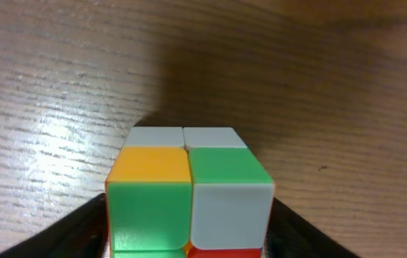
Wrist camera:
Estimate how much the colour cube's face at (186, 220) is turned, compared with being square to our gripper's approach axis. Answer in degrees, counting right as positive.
4

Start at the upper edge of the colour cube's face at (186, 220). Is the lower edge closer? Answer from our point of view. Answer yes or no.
no

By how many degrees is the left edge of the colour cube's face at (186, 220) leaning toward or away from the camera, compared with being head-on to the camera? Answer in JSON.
{"direction": "toward", "degrees": 4}

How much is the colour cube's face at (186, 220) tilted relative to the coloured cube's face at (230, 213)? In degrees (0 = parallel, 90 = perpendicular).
0°

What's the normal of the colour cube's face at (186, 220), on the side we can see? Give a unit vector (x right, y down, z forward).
x=0.13, y=0.31, z=-0.94

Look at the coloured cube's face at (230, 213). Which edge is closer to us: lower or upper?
upper

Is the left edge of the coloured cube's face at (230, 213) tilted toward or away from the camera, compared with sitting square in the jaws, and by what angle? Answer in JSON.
{"direction": "toward", "degrees": 4}

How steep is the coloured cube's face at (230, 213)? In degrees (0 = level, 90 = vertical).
1°

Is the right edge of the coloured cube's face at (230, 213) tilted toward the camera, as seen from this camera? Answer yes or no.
no

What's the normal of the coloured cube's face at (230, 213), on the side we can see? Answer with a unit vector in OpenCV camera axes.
x=0.12, y=0.31, z=-0.94

